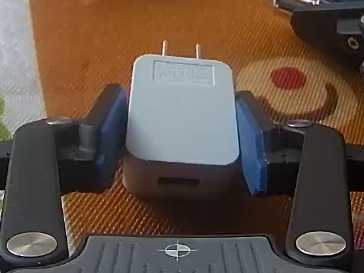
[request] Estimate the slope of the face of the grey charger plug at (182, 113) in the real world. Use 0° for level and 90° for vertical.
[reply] 8°
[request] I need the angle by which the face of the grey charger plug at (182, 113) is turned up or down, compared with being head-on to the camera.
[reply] up by 41°
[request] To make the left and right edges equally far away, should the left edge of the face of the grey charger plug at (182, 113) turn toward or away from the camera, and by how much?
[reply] turn it away from the camera by 4°
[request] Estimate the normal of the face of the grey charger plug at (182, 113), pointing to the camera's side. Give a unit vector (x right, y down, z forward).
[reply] [0.05, -0.62, -0.78]
